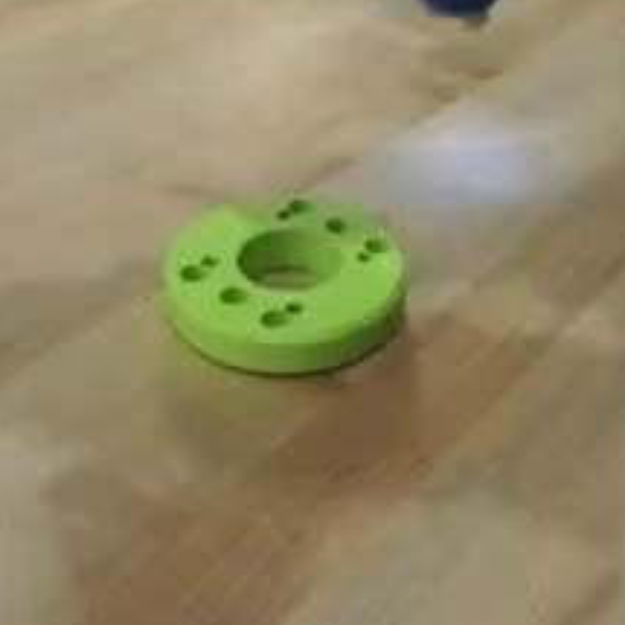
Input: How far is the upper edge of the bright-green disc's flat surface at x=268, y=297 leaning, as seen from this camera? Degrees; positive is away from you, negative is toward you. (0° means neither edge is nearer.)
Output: 49
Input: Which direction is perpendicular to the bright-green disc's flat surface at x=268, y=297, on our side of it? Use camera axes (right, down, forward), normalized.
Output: [0.01, -0.75, -0.66]
